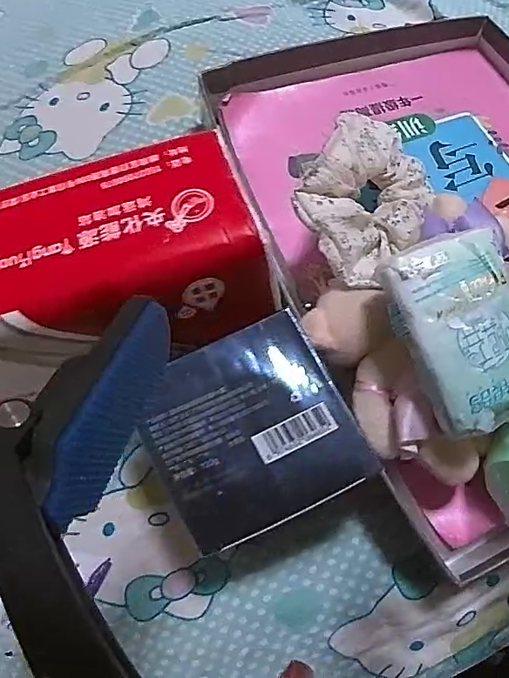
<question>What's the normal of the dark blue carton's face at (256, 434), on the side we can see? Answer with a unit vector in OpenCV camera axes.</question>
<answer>(-0.07, -0.28, -0.96)</answer>
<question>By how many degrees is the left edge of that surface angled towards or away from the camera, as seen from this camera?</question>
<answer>4 deg away</answer>
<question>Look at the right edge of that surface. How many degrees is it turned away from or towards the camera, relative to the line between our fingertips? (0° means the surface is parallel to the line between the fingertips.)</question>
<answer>6 deg away</answer>
